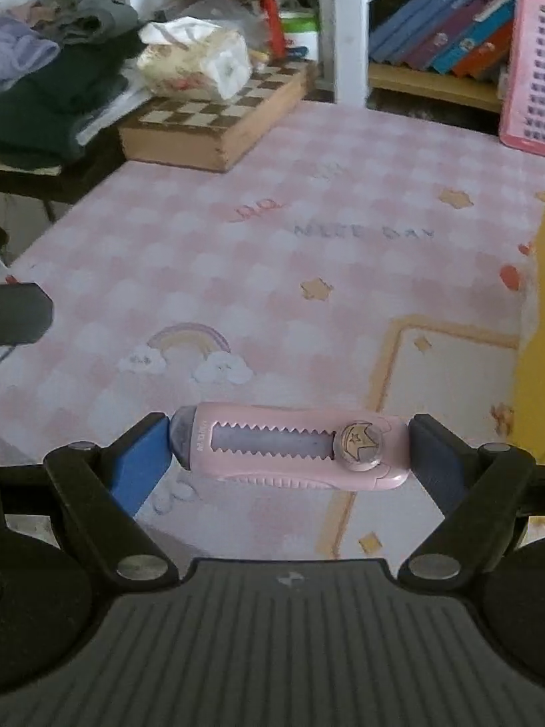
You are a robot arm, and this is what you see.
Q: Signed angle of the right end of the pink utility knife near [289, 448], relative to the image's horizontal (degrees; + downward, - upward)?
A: 4
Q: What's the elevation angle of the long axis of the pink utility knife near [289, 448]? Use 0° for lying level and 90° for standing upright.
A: 6 degrees.
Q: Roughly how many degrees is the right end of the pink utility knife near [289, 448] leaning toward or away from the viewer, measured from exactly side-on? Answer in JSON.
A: {"direction": "away", "degrees": 3}
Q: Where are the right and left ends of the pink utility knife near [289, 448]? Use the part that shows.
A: [410, 455] and [169, 436]
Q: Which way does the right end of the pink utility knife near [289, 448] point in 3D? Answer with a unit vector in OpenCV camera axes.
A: x=1.00, y=0.09, z=0.00
